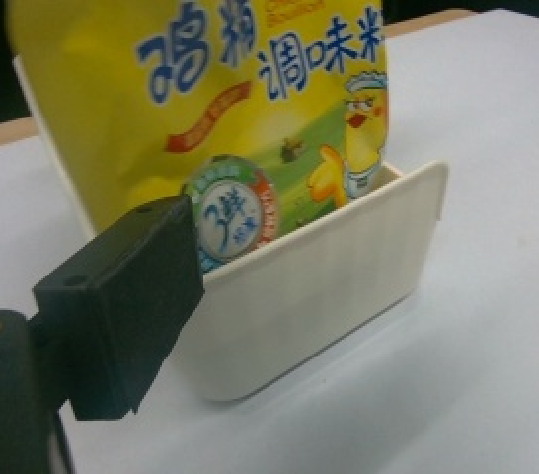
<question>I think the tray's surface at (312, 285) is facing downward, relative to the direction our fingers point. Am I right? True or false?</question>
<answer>true</answer>
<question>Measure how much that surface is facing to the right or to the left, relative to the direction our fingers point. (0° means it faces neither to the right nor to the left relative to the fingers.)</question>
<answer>38° right</answer>
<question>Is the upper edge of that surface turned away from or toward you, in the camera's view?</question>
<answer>toward</answer>
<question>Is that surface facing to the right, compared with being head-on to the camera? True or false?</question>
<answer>true</answer>
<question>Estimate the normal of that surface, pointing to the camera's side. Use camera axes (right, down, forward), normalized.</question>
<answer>[0.46, 0.54, -0.70]</answer>
